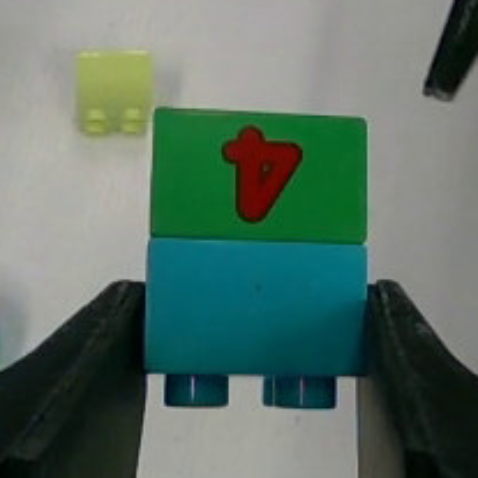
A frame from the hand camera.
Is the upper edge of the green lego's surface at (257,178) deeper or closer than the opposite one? Deeper
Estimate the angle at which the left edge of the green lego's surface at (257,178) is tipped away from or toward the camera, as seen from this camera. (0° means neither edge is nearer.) Toward by 5°
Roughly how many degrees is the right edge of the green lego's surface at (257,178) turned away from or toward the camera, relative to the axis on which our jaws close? Away by 6°
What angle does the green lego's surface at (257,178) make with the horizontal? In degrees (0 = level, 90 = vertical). 6°
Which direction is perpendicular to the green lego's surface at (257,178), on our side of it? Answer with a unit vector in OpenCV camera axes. (0.06, -0.18, -0.98)
